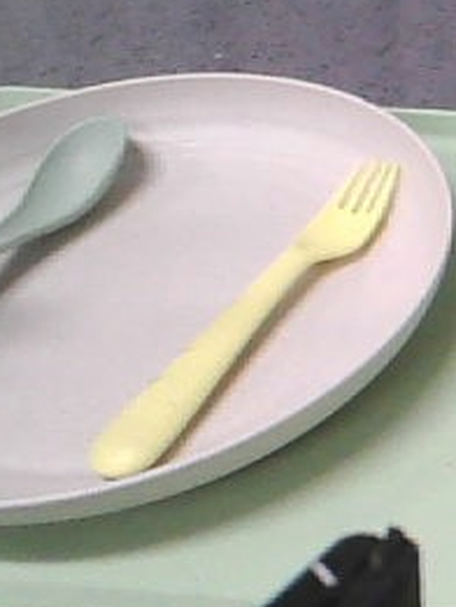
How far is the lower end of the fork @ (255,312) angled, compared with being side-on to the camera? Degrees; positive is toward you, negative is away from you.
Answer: 36
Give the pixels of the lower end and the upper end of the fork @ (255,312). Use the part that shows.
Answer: (99,472) and (397,167)
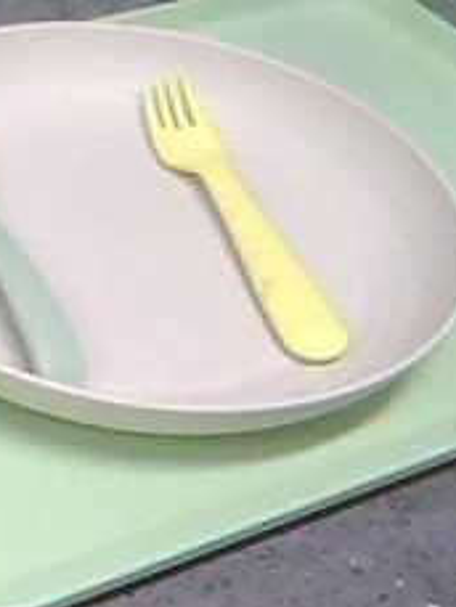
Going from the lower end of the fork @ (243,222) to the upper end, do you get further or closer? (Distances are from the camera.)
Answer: further
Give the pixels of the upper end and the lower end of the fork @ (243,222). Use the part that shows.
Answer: (154,83) and (331,360)
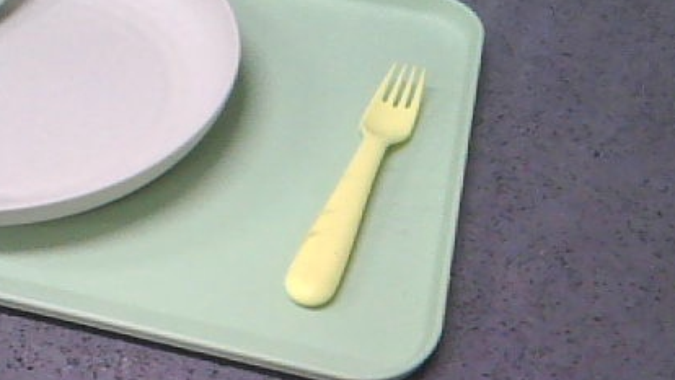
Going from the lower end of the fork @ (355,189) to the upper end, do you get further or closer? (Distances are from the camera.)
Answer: further
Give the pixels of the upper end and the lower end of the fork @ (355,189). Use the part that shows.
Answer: (413,65) and (301,304)
